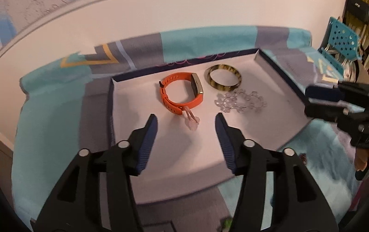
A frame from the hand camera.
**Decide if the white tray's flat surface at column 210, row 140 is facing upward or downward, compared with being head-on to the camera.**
Upward.

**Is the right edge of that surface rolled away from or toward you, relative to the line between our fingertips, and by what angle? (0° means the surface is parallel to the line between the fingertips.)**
0°.

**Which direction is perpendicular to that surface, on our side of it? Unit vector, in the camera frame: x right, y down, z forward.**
(0.01, -0.50, -0.86)

